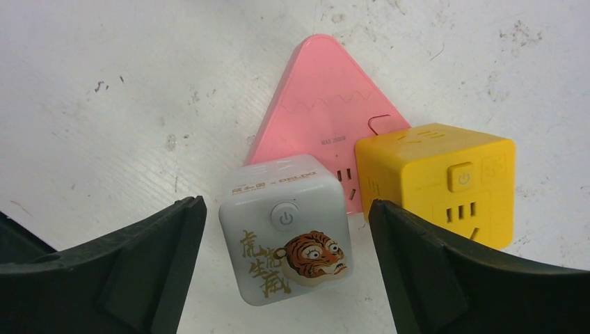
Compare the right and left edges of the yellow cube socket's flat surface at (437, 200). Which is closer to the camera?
left

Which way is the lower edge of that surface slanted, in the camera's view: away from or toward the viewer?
away

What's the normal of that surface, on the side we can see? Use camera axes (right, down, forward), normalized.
[0.16, 0.24, -0.96]

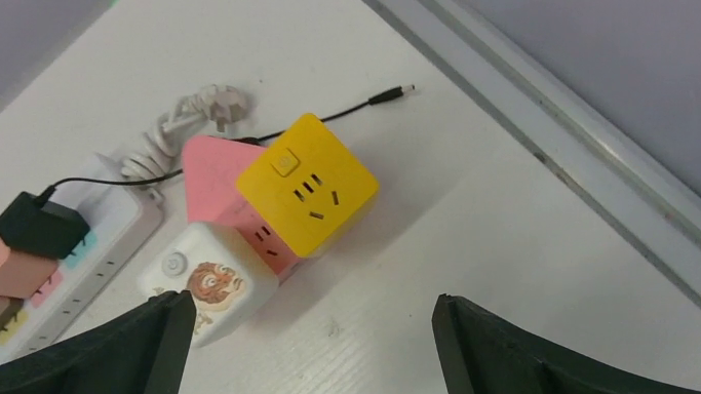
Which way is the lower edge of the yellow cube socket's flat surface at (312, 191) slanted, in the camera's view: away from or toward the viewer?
toward

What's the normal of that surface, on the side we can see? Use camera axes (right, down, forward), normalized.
[-0.05, -0.14, -0.99]

